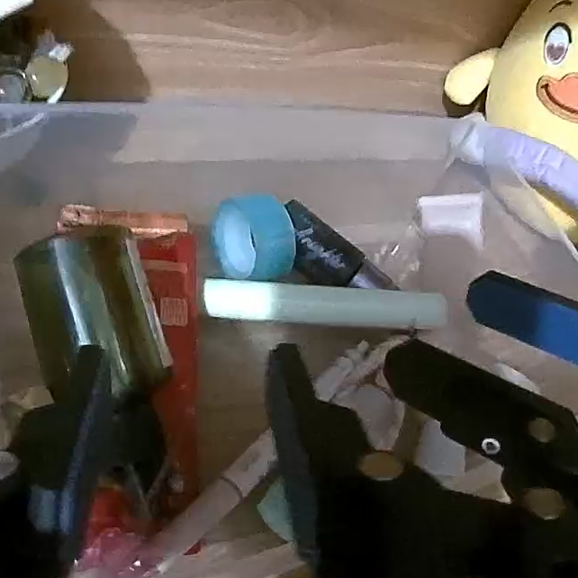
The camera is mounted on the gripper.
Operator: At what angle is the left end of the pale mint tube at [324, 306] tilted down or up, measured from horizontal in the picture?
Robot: up by 4°
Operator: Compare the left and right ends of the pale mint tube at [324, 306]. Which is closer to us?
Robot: the left end
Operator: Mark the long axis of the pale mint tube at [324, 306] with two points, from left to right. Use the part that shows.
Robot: [201, 296] and [446, 313]
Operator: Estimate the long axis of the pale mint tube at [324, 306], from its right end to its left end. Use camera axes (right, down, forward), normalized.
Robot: (-0.99, -0.08, -0.11)
